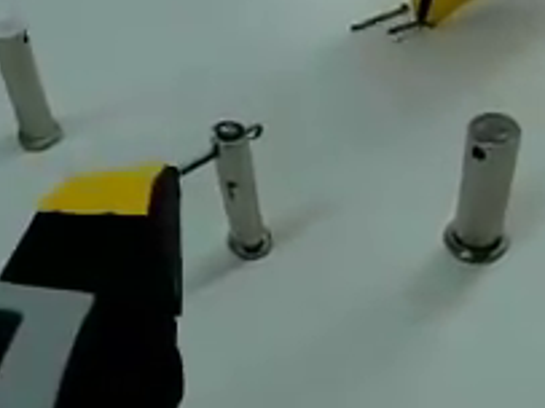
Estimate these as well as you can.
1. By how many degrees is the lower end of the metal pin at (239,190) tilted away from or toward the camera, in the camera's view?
47° away
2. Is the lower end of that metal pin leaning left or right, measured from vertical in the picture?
right
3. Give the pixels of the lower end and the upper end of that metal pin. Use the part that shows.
(253,259) and (228,121)
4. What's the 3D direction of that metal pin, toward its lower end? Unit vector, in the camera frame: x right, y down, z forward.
(0.07, 0.67, 0.74)
